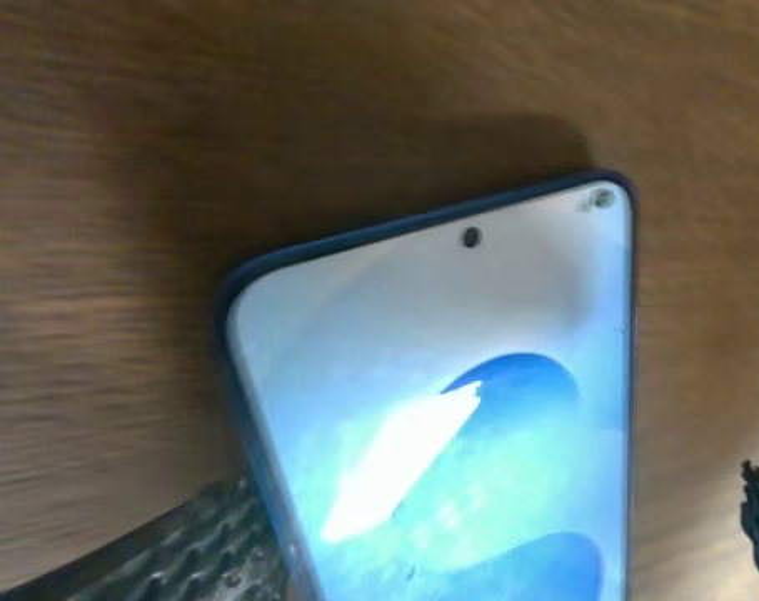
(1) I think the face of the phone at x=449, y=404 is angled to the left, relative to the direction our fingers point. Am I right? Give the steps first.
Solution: Normal (right, down, forward): x=0.28, y=0.27, z=-0.92
Fingers: x=0.25, y=-0.44, z=0.86
Result: nope
